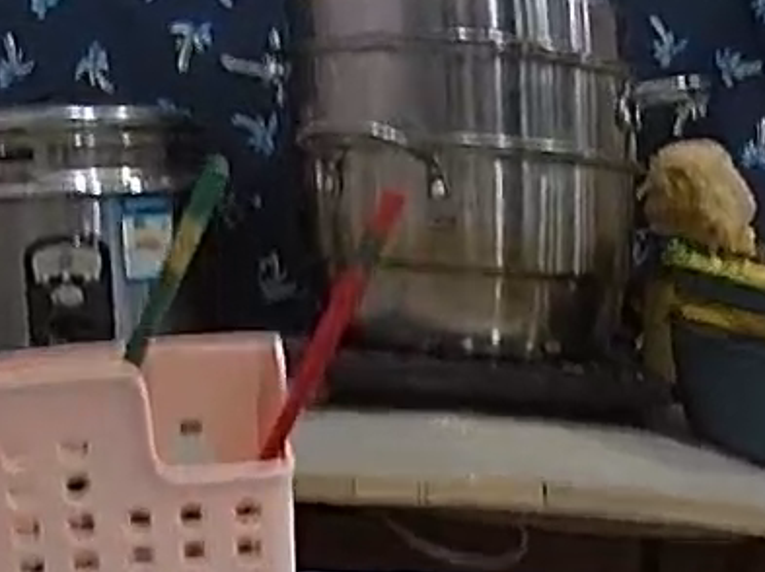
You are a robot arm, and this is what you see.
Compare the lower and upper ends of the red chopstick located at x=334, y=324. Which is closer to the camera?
lower
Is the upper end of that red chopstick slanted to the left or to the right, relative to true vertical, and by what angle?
right by 27°
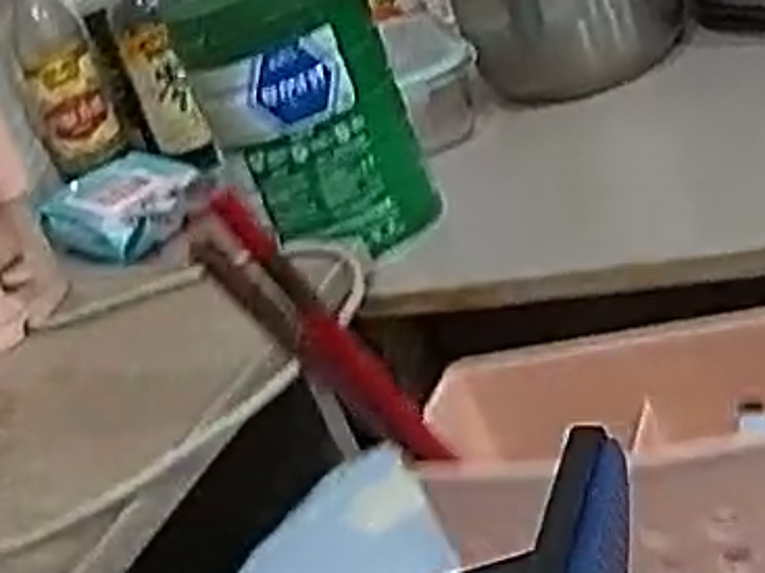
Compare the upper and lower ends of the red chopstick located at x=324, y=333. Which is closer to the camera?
upper
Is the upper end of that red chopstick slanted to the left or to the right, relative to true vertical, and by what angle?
left by 13°
